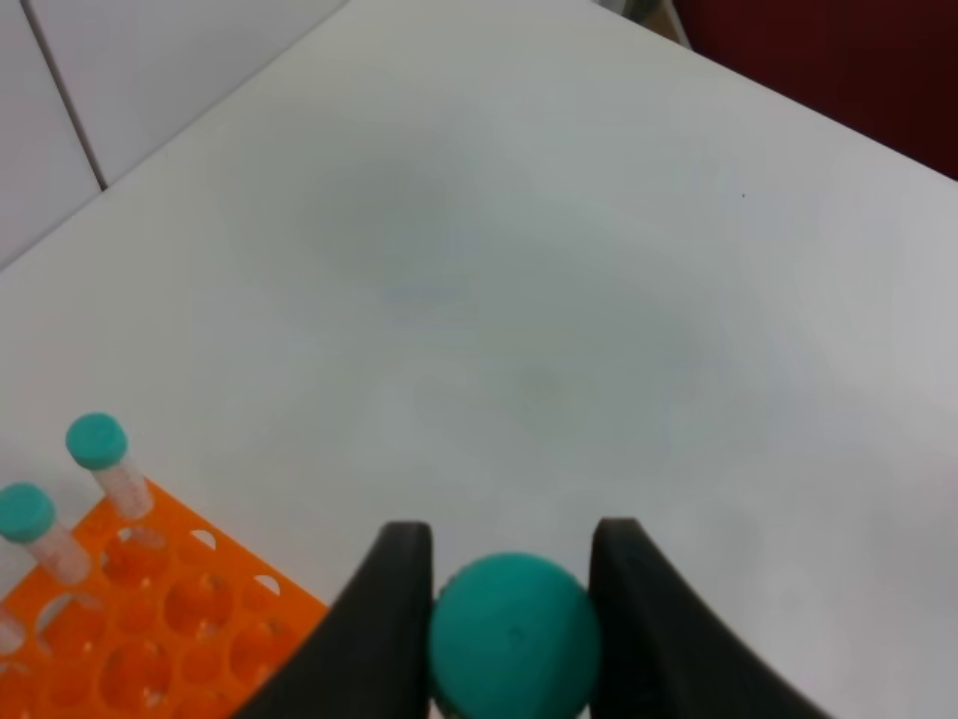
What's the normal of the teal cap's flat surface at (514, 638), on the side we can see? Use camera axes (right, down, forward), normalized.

[0.13, -0.74, -0.66]

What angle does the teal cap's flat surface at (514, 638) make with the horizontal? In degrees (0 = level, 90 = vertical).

16 degrees

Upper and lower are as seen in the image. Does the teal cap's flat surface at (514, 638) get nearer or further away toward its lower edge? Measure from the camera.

Nearer

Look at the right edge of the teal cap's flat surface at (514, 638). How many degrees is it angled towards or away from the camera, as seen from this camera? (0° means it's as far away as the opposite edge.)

10 degrees away from the camera

